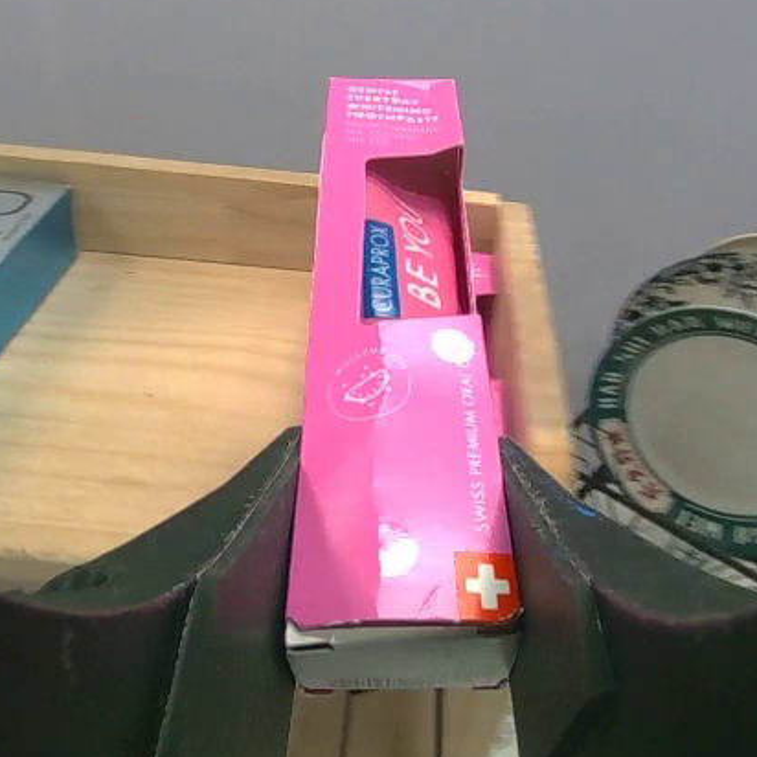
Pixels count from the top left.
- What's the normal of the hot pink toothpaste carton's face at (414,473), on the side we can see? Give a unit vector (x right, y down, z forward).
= [-0.03, -0.61, -0.79]
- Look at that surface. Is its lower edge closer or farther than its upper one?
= closer
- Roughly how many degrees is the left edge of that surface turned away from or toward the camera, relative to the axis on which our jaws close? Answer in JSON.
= {"direction": "none", "degrees": 0}
